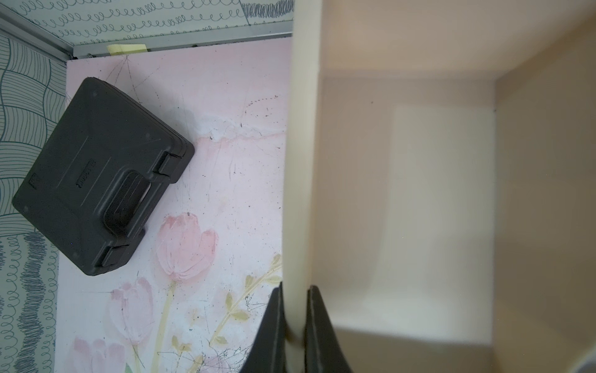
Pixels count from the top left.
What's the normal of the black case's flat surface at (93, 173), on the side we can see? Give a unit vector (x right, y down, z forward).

(-0.08, -0.03, -1.00)

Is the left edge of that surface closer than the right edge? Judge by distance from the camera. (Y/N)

N

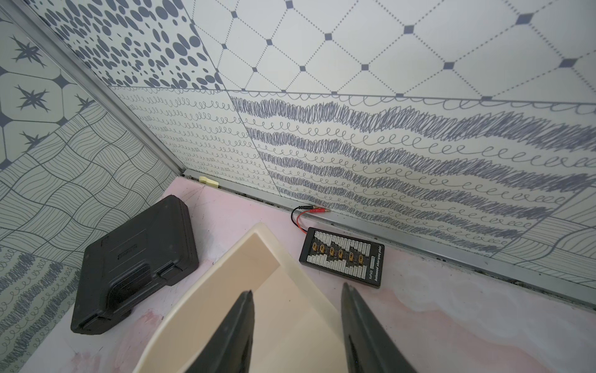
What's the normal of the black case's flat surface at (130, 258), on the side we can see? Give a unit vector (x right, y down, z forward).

(-0.24, -0.57, -0.79)

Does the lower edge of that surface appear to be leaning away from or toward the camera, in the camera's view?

Toward.

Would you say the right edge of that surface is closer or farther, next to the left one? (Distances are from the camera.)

Closer.

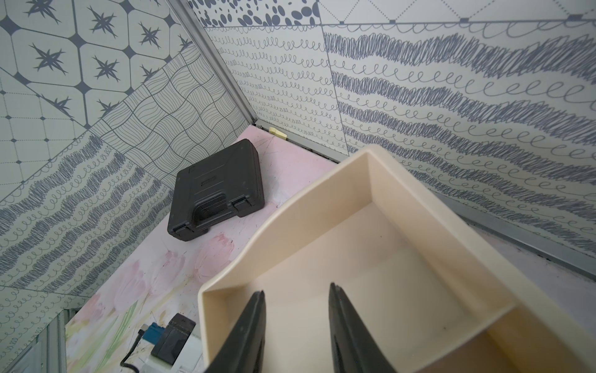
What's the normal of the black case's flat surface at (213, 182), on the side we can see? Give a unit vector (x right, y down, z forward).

(-0.34, -0.51, -0.79)

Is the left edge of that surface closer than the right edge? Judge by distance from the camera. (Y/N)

N

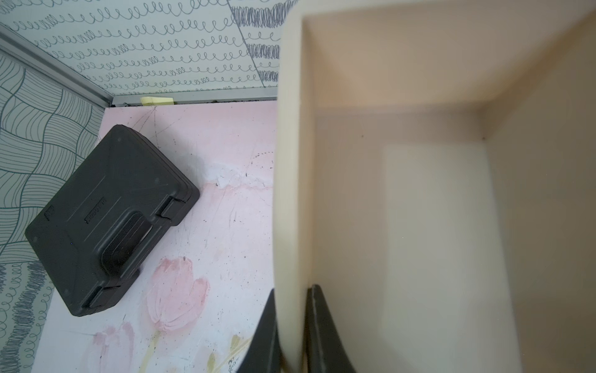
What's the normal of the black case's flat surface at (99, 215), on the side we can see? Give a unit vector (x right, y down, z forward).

(-0.14, -0.21, -0.97)

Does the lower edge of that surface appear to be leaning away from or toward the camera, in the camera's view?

Toward.

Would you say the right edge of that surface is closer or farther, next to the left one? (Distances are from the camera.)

Closer.

